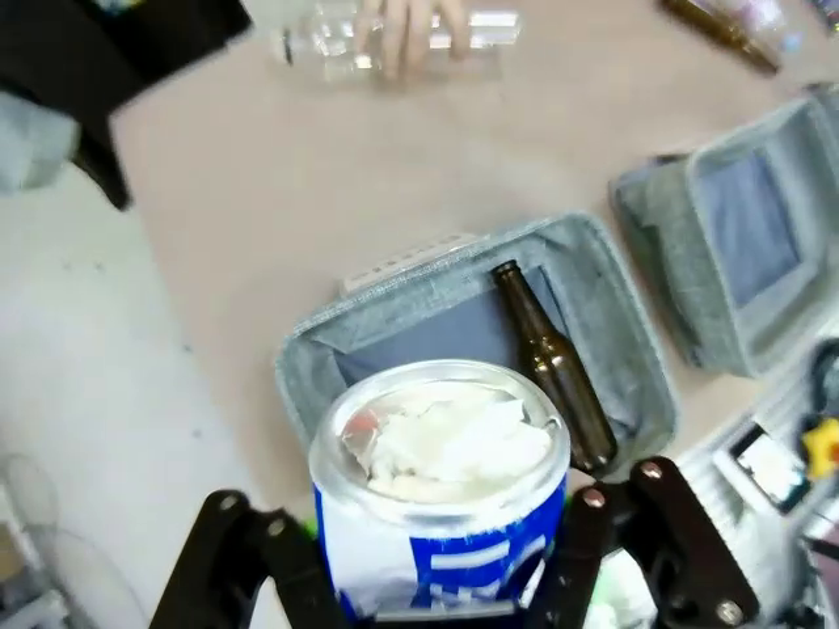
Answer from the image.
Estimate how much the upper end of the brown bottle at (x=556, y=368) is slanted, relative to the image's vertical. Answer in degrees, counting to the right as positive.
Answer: -29
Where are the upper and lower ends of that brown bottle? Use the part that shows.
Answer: (x=498, y=266) and (x=611, y=472)
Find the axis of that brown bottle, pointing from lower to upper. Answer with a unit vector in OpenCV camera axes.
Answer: x=-0.48, y=-0.86, z=0.16
